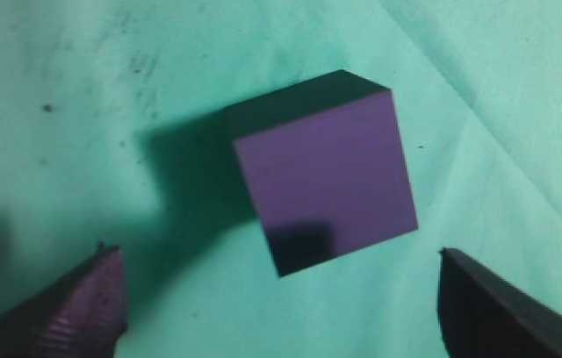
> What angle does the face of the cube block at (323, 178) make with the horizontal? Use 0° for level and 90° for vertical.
4°.
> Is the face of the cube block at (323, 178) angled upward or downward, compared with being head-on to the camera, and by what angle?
19° down.
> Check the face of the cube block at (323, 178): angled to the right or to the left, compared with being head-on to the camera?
Right.
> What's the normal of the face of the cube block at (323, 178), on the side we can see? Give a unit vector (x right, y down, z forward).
x=0.11, y=0.32, z=-0.94
